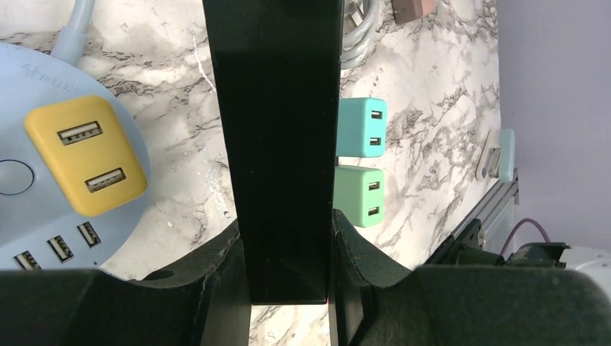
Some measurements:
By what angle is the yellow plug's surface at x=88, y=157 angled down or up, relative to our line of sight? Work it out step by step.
Normal (right, down, forward): [0.67, 0.10, -0.73]
Result: 4° down
